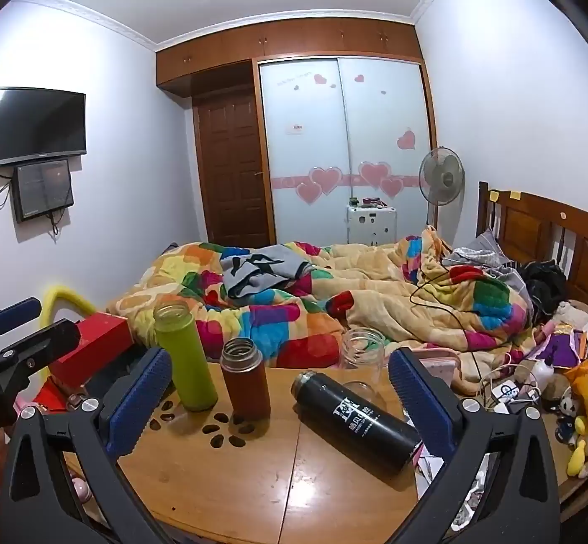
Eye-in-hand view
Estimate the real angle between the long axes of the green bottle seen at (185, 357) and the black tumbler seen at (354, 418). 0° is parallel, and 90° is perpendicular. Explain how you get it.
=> Ends: upper (170, 303); lower (204, 410)
Axis, lower to upper (right, down, forward): [-0.07, -0.95, -0.29]
Other ends: right (414, 454); left (294, 378)
Other axis, left to right: [0.66, 0.20, -0.73]
Result: 88 degrees
